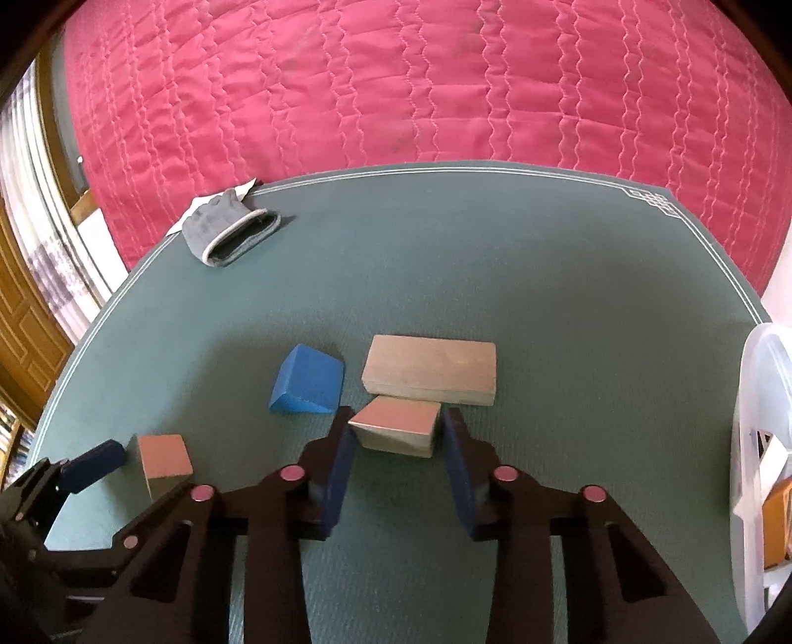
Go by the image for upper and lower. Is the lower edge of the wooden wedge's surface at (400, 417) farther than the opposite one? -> no
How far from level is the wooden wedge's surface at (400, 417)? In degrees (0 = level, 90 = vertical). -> 34 degrees
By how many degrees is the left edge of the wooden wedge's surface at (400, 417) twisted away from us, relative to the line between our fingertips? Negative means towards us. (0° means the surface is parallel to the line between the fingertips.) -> -3
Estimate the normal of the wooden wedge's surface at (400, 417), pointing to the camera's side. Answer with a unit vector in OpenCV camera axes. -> [0.06, -0.97, -0.24]
